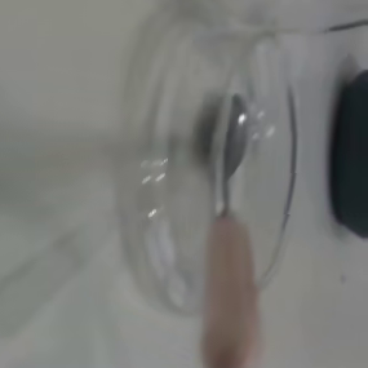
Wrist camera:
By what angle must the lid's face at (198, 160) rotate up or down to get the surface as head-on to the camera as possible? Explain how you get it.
Normal (right, down, forward): [0.93, 0.02, -0.38]
Result: Turn it 1° up.
